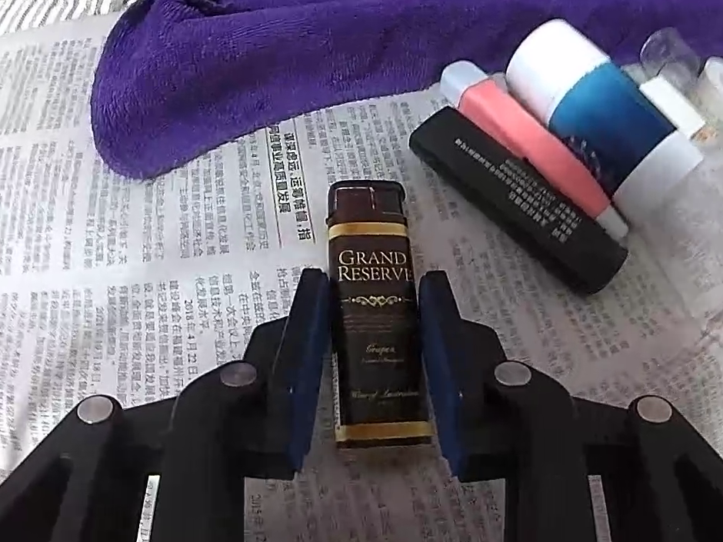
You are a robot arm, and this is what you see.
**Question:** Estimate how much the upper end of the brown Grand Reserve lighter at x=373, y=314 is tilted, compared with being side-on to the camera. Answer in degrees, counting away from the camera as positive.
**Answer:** 18

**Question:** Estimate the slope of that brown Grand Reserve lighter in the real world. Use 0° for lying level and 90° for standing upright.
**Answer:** 0°

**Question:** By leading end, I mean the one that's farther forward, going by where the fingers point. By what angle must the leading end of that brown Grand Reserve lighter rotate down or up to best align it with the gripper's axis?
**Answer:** Turn it down by 40°

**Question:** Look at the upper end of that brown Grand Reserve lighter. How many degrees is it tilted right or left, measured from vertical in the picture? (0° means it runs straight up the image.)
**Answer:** Left by 4°

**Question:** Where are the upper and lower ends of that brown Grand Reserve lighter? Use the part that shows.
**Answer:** x=363, y=180 and x=383, y=447

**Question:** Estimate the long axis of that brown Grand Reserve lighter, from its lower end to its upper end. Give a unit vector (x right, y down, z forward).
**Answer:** (-0.06, -0.93, 0.37)

